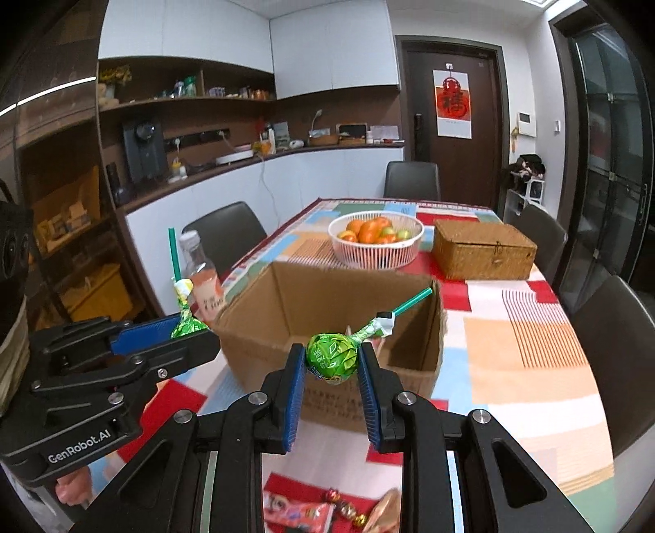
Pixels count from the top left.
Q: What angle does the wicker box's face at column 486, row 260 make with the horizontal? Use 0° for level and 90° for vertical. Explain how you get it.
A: Normal (right, down, forward): (-0.15, 0.46, -0.88)
Up: (-0.10, -0.87, -0.48)
Result: 88 deg
